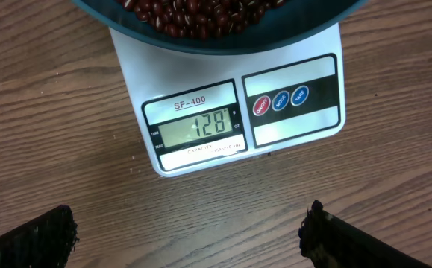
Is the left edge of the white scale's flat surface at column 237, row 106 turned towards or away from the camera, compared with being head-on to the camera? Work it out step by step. Normal (right, down, forward): [0.14, 0.29, -0.95]
Result: Towards
